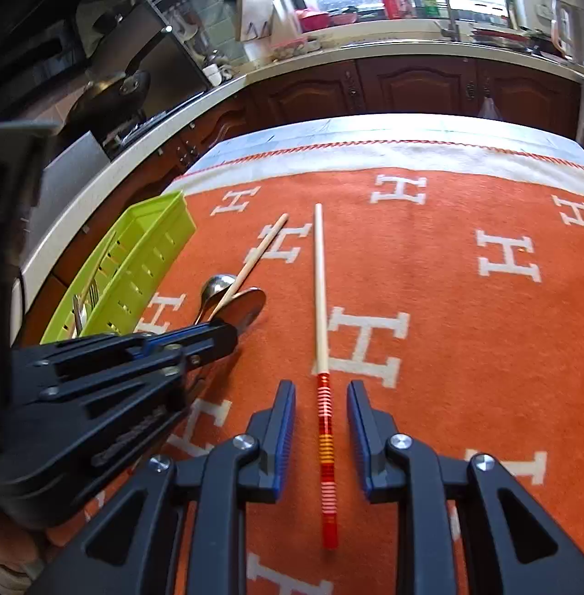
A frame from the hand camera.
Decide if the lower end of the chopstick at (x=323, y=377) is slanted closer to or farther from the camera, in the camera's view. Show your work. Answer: Ends: lower (x=330, y=549); upper (x=316, y=203)
Axis, upper to lower (right, down, forward): x=-0.03, y=0.80, z=-0.59
Result: Closer to the camera.
